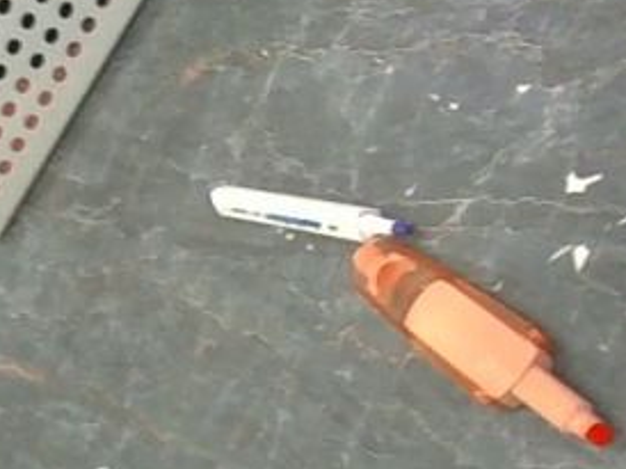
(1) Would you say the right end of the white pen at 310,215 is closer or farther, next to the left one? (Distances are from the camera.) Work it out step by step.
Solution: Ends: right 413,231; left 209,199
Axis, left to right (right, down, forward): [0.68, 0.13, -0.72]
Result: closer
